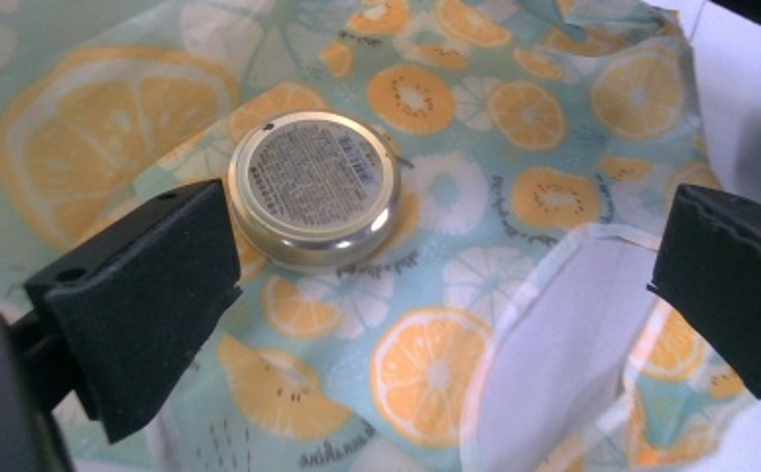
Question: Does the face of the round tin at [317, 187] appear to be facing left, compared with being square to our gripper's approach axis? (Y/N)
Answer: N

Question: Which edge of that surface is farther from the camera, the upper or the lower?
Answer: Upper

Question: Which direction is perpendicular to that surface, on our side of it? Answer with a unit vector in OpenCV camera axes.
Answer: x=0.11, y=-0.44, z=-0.89

